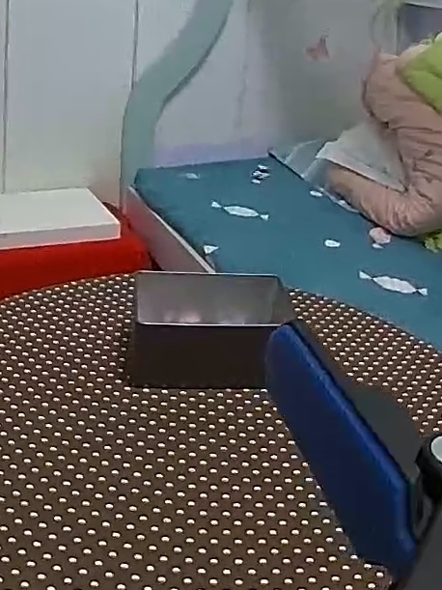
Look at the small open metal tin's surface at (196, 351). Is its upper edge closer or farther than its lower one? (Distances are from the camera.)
closer
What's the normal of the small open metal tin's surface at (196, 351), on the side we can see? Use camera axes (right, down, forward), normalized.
[0.15, 0.50, -0.85]
